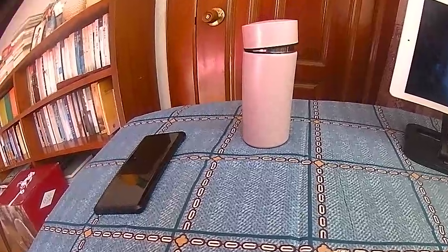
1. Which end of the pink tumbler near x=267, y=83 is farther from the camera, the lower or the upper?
the lower end
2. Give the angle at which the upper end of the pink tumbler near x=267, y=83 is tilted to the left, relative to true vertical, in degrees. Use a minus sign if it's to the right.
0
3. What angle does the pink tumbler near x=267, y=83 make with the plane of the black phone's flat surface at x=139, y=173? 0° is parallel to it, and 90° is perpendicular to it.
89°
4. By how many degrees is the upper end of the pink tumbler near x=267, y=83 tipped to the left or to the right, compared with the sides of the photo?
to the right by 2°
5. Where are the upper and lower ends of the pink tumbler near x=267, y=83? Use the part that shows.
x=270, y=19 and x=266, y=148
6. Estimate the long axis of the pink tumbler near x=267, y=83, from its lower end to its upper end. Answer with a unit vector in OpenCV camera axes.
x=-0.12, y=-0.90, z=-0.42
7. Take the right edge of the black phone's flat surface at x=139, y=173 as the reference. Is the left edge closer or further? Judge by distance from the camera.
further
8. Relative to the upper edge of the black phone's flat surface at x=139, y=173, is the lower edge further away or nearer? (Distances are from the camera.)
nearer
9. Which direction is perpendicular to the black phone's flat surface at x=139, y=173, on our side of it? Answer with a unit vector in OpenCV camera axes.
x=-0.11, y=-0.90, z=-0.42
